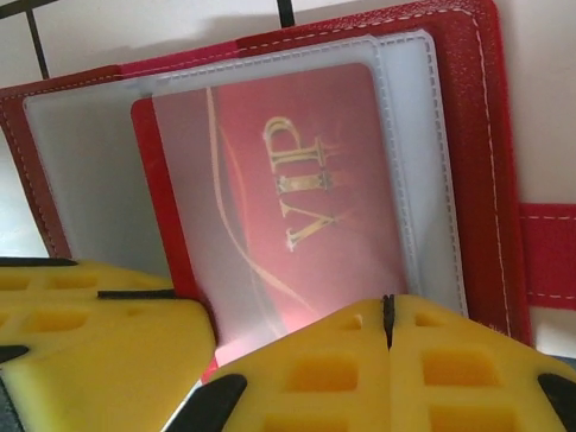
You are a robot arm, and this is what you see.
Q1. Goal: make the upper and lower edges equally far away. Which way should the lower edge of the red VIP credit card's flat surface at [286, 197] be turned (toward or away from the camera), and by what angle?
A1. turn it 20 deg toward the camera

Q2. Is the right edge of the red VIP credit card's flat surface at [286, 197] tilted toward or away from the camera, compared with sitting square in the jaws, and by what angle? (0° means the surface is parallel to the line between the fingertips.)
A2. 18 deg toward

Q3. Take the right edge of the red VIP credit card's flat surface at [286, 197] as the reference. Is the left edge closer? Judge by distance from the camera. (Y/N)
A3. N

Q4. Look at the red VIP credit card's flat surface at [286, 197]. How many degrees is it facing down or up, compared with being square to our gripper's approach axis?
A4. 14 deg up

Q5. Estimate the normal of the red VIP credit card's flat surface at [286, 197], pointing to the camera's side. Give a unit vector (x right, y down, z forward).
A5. x=-0.48, y=0.33, z=-0.81

